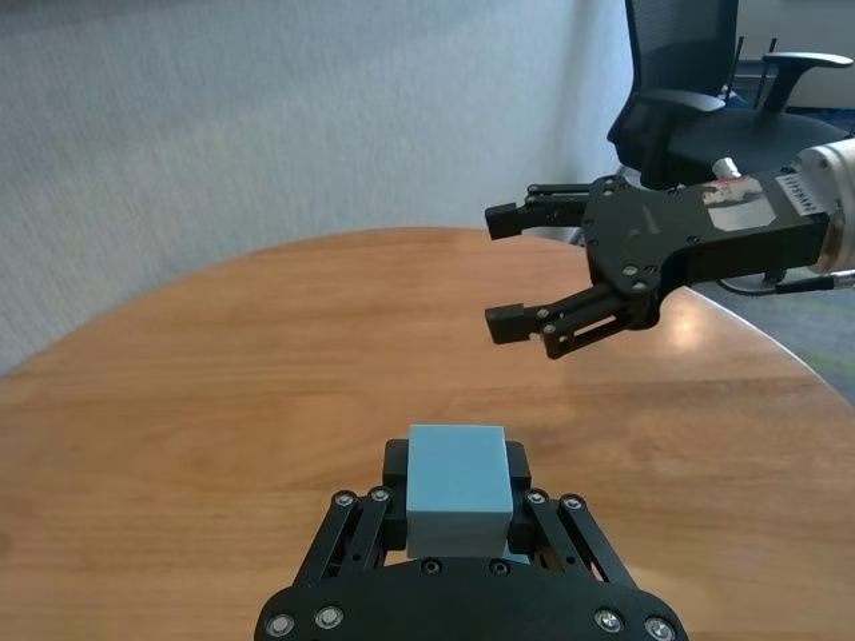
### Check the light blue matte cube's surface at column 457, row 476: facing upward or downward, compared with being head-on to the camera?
up

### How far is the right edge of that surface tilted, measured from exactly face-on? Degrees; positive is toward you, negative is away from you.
-2

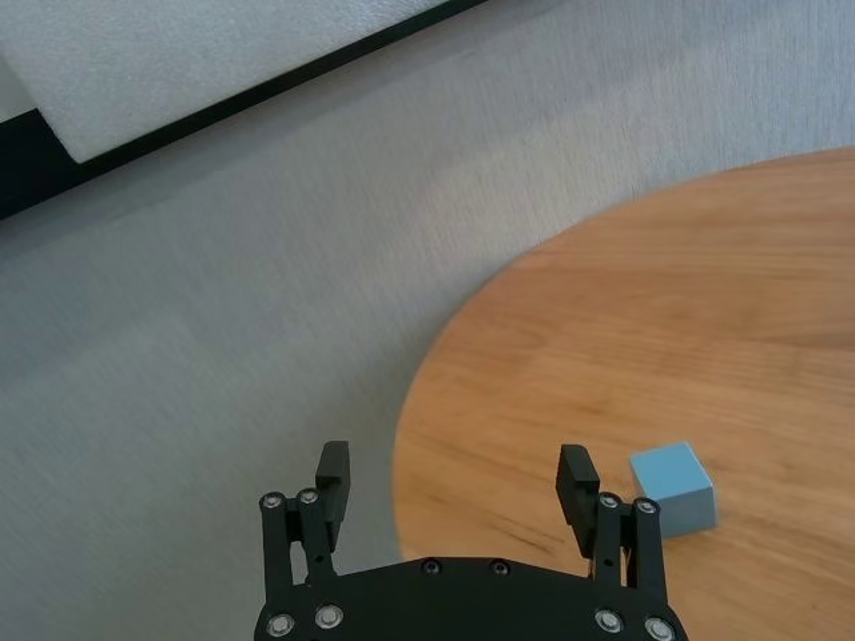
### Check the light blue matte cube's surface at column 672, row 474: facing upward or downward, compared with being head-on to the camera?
up

